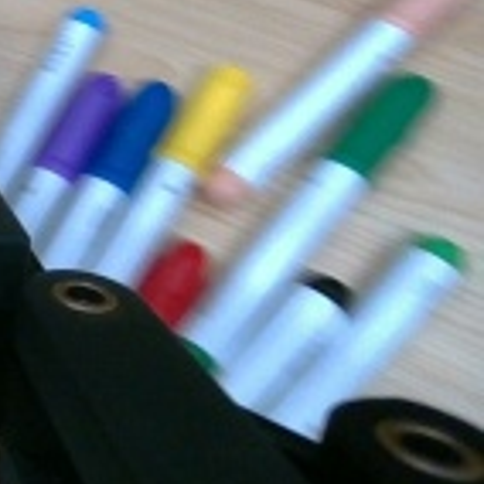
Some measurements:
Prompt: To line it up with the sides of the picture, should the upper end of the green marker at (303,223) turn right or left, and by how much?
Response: turn it left by 38°

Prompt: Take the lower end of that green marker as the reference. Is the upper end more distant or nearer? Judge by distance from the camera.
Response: more distant

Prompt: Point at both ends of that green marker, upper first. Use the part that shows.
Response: (419,78) and (201,354)

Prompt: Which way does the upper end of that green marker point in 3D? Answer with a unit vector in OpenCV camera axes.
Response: [0.52, -0.75, 0.41]

